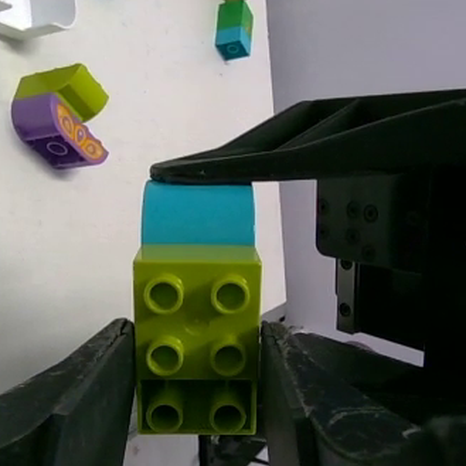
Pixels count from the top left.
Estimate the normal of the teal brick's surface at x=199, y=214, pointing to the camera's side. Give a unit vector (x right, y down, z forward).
[0.08, -0.36, -0.93]
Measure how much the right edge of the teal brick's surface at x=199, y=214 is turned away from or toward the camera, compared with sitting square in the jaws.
away from the camera by 3 degrees
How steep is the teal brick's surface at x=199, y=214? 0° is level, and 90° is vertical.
63 degrees
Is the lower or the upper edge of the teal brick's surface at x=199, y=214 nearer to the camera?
the lower edge
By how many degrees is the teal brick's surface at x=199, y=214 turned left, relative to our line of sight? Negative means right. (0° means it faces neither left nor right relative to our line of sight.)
-1
